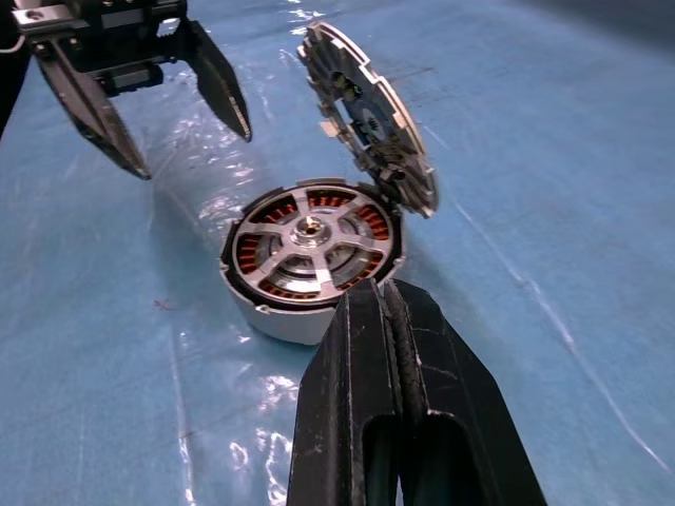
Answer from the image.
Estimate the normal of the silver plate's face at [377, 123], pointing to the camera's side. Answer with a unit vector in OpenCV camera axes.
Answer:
x=-0.78, y=0.61, z=-0.12
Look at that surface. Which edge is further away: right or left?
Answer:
The left edge.
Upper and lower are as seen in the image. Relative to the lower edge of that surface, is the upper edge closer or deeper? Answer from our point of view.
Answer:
Closer.
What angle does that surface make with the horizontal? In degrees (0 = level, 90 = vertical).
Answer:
76°.
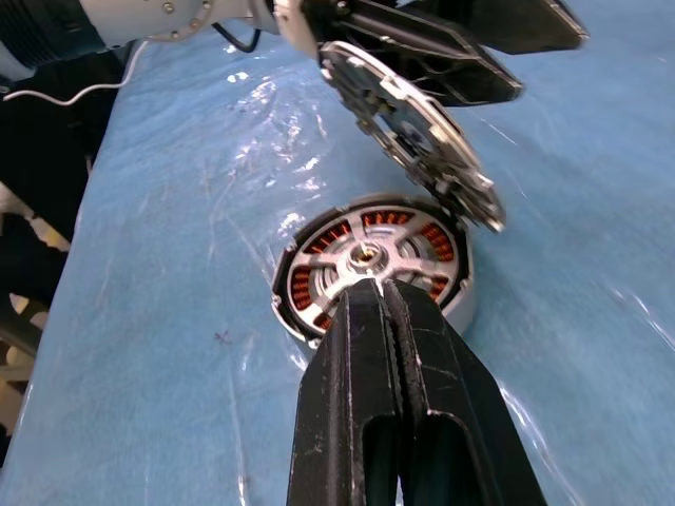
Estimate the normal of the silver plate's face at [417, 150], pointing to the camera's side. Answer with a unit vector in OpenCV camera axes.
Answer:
x=-0.68, y=0.73, z=0.04
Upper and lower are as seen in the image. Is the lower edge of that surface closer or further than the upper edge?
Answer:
Further.
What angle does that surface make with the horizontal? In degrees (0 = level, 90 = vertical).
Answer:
70°.
